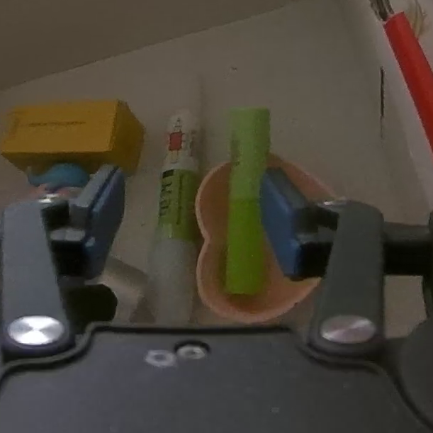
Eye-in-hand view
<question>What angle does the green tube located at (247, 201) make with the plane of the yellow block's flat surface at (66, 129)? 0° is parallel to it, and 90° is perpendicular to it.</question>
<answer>15 degrees</answer>
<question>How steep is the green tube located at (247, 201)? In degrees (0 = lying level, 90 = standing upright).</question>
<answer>16 degrees</answer>
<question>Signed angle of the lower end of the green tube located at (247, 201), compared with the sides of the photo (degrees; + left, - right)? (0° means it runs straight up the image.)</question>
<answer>3</answer>
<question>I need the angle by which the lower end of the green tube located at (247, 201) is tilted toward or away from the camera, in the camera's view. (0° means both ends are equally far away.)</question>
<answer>toward by 3 degrees</answer>
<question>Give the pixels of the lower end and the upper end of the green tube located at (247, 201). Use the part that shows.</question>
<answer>(242, 294) and (250, 108)</answer>
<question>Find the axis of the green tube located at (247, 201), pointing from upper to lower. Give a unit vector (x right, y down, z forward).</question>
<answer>(-0.05, 1.00, -0.03)</answer>
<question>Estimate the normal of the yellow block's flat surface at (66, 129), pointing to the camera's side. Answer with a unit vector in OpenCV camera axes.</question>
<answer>(-0.27, -0.29, -0.92)</answer>
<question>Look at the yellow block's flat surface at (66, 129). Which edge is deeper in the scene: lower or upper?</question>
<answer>upper</answer>
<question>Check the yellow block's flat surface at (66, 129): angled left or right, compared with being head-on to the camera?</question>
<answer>left</answer>
